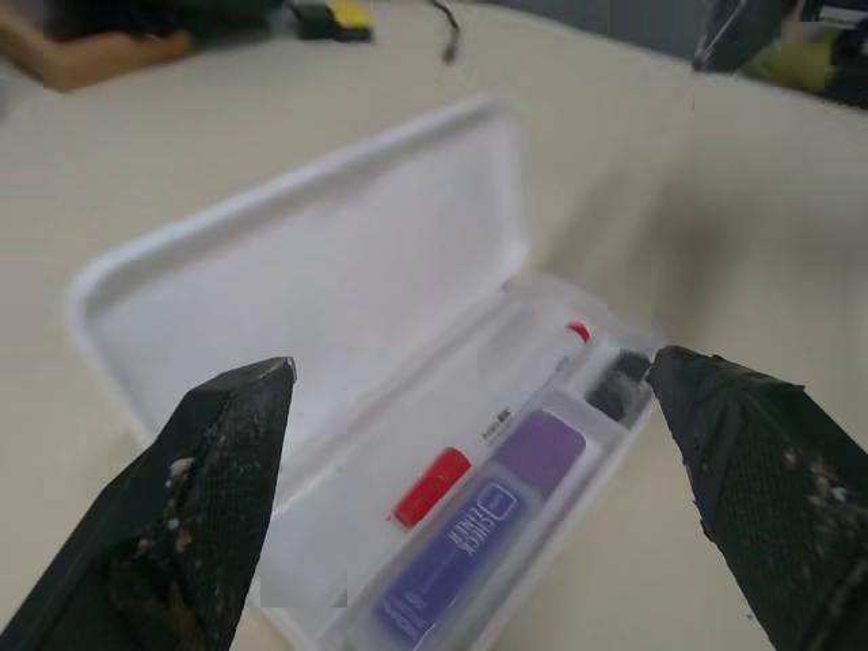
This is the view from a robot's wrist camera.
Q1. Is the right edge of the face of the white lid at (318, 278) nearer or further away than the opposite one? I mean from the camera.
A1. Further away

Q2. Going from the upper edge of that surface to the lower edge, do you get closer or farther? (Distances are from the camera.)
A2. Farther

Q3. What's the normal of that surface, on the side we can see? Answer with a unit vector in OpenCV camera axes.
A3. x=0.73, y=0.23, z=-0.64

